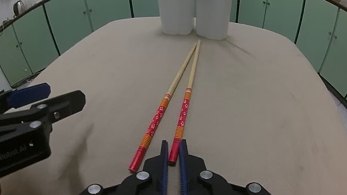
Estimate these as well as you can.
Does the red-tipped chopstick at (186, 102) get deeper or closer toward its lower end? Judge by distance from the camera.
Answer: Closer.
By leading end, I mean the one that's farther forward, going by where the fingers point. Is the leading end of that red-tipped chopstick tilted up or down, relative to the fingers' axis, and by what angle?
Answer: Up by 30 degrees.
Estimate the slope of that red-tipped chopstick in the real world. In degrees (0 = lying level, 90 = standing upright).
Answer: 0 degrees.
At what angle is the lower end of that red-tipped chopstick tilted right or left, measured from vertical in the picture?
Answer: Left by 13 degrees.
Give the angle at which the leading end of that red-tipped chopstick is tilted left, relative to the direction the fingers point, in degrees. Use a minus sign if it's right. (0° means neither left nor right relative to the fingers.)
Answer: -14
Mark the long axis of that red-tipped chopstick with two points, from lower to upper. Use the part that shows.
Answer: (170, 165) and (199, 40)
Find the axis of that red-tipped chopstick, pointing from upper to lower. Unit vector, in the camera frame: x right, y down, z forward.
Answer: (-0.21, 0.66, -0.72)
